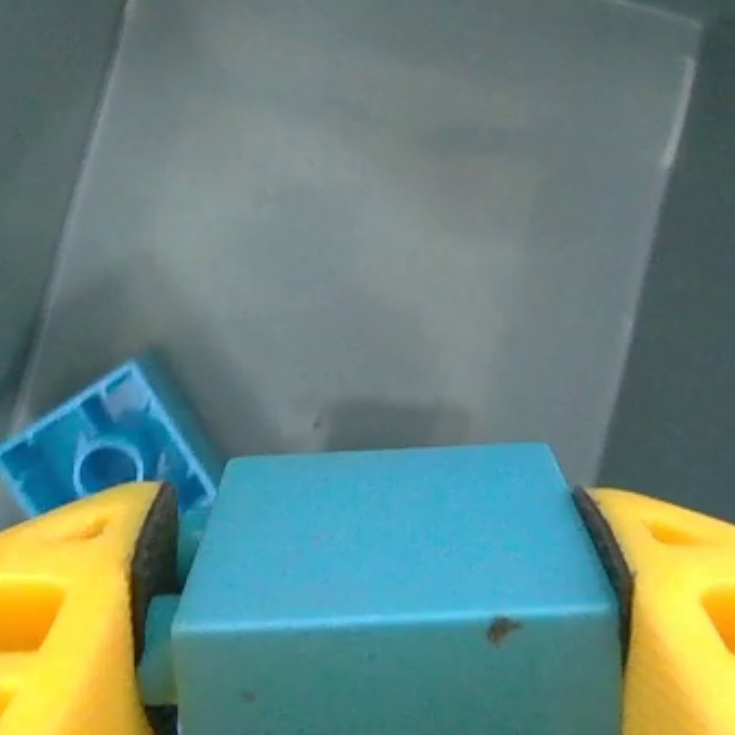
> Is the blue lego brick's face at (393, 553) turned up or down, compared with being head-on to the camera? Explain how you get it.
Normal (right, down, forward): [-0.01, -0.94, -0.35]
Result: Up.
